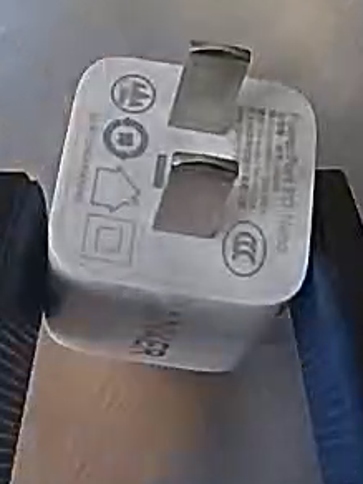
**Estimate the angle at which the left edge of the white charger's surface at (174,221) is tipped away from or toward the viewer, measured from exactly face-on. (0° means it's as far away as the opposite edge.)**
3° toward the viewer

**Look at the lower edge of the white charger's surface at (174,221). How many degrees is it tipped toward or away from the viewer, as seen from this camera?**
19° toward the viewer

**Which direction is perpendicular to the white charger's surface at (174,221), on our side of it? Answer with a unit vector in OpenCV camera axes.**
x=0.06, y=-0.30, z=-0.95

